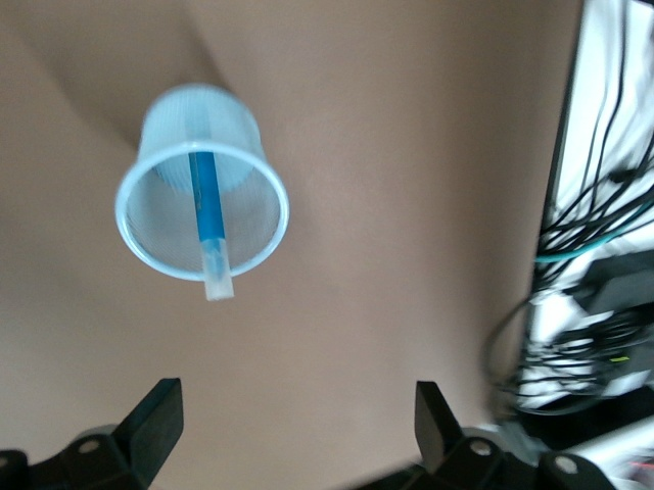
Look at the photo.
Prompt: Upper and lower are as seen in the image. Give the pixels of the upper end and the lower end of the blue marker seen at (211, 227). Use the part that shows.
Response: (202, 152) and (220, 299)

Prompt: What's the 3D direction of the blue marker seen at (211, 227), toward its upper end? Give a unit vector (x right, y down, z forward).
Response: x=-0.16, y=-0.98, z=0.14

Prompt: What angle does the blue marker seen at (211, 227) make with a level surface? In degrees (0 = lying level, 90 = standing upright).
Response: 48 degrees

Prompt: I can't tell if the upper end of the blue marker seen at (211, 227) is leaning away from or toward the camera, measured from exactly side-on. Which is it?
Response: away

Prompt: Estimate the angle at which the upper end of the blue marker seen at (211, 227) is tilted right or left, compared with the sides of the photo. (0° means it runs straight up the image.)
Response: left by 7 degrees

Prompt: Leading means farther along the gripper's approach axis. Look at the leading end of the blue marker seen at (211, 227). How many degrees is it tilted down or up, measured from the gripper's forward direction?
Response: up by 75 degrees

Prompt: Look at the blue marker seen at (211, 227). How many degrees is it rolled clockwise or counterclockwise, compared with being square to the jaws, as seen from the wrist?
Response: counterclockwise by 9 degrees

